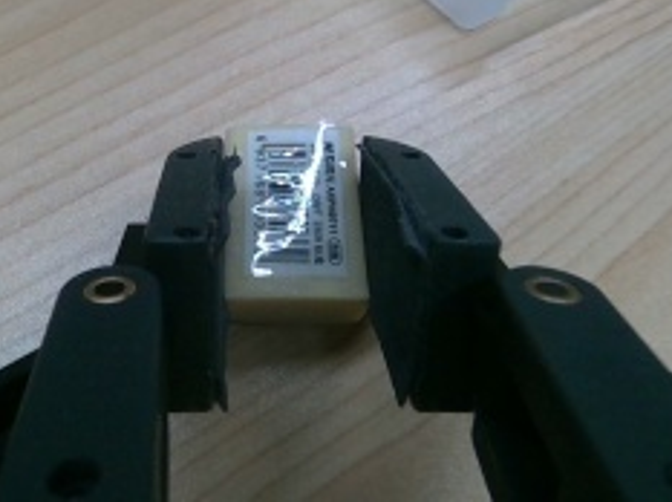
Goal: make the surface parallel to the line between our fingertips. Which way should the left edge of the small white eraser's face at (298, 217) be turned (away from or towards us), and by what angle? turn it 2° towards us
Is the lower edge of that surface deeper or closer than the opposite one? closer
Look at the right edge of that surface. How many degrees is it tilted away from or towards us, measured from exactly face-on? 4° away
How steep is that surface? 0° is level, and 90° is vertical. 2°
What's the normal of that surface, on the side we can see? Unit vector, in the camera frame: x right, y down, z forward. [0.12, -0.37, -0.92]
